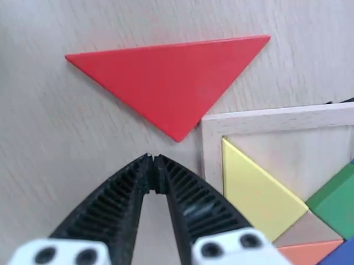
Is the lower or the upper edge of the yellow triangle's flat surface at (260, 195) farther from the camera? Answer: lower
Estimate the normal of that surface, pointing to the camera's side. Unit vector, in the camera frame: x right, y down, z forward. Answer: (0.05, 0.32, -0.95)
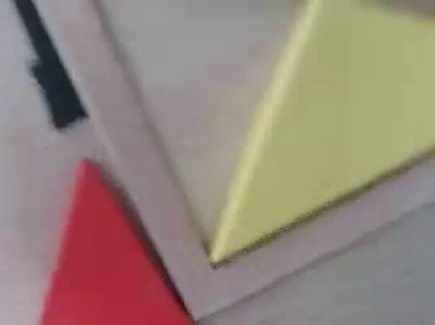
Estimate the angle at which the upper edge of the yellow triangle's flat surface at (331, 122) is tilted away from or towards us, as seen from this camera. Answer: away by 3°
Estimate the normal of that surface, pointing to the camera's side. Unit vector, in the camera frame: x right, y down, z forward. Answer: (0.31, -0.01, -0.95)
